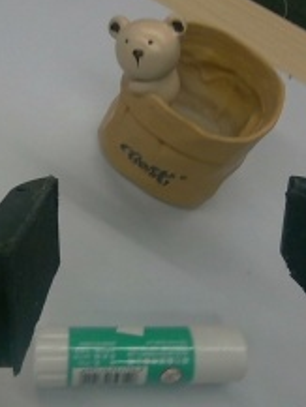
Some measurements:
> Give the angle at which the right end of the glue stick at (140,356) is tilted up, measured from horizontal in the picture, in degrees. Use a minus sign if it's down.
1
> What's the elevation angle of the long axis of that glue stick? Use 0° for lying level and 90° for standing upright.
0 degrees.
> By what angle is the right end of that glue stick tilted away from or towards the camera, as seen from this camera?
Away from the camera by 11 degrees.
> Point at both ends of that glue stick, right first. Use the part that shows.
(248,354) and (33,359)
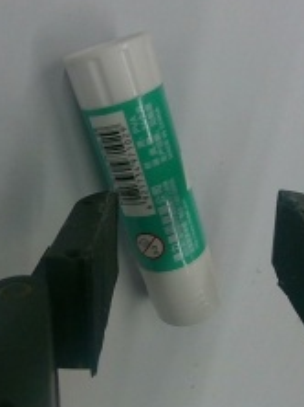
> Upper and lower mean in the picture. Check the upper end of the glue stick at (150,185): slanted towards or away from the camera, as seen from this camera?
Towards the camera.
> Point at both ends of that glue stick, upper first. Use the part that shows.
(103,44) and (195,323)
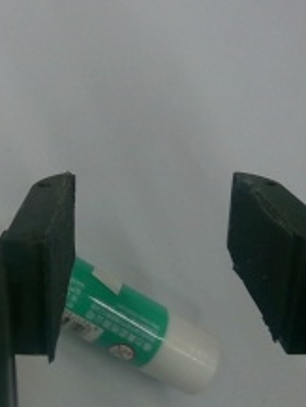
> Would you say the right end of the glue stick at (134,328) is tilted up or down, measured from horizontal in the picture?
Down.
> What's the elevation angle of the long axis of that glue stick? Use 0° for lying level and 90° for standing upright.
0 degrees.
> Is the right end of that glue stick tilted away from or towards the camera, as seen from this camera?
Away from the camera.
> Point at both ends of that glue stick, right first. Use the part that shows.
(213,372) and (60,287)
